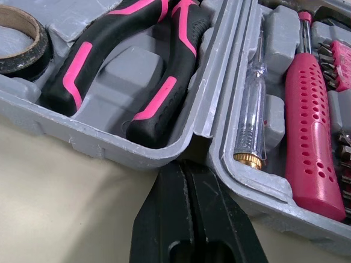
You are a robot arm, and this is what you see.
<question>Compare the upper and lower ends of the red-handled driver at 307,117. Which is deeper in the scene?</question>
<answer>upper</answer>
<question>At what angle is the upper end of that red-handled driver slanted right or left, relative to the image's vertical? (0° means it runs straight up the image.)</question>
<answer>4° left</answer>
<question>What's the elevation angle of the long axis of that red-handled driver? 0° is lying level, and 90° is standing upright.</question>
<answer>7°</answer>
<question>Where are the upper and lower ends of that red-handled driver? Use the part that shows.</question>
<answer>300,12 and 313,219</answer>
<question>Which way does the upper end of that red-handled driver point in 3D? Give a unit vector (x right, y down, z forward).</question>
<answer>x=0.27, y=-0.74, z=0.62</answer>
